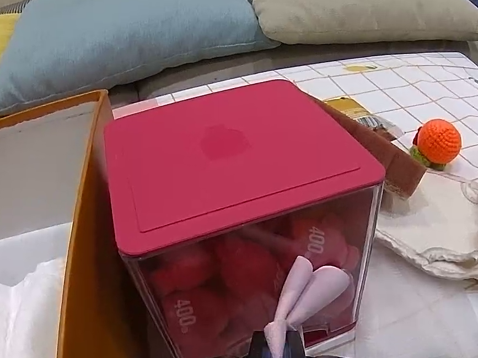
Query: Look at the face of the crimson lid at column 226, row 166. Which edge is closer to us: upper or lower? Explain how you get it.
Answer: Normal (right, down, forward): x=-0.09, y=-0.79, z=-0.61
Result: Lower
